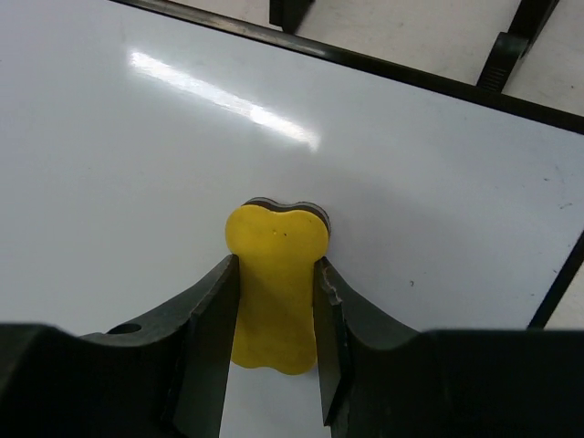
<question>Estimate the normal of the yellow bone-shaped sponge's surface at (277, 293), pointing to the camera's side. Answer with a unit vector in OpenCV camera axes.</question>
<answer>x=-0.12, y=0.27, z=-0.96</answer>
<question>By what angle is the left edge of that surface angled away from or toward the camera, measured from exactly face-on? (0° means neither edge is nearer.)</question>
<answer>10° away from the camera</answer>
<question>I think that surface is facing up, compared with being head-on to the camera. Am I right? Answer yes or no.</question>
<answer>No</answer>
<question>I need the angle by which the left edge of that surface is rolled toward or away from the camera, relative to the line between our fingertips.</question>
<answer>7° away from the camera</answer>
